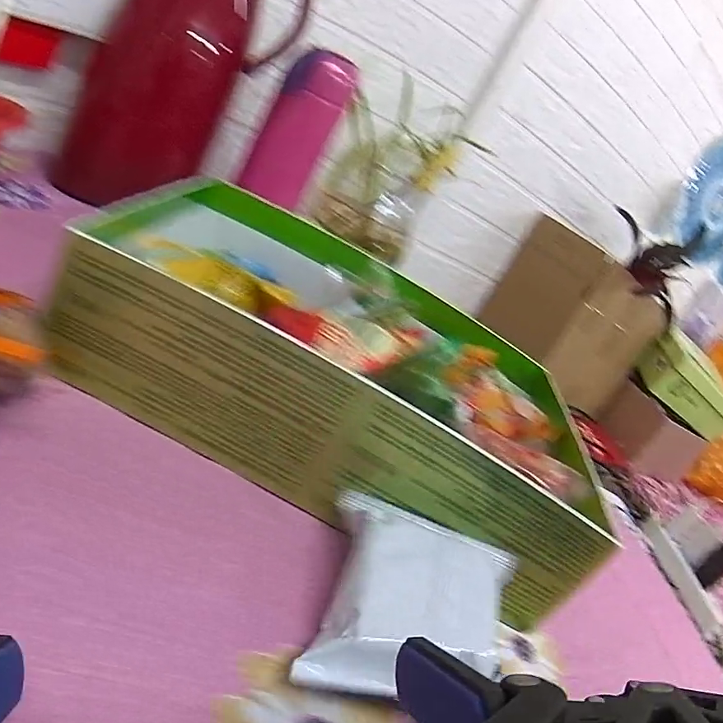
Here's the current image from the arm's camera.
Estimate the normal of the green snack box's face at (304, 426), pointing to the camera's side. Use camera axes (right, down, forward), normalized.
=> [-0.09, 0.39, -0.92]
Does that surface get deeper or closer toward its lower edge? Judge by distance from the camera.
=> deeper
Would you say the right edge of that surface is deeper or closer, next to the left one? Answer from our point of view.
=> closer
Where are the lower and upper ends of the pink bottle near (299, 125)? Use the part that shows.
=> (264, 199) and (334, 53)
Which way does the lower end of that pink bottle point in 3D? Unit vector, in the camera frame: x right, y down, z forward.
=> [-0.48, 0.79, 0.37]
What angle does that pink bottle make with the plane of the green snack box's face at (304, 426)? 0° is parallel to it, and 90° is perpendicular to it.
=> 1°
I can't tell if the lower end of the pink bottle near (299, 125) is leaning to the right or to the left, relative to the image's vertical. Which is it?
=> left
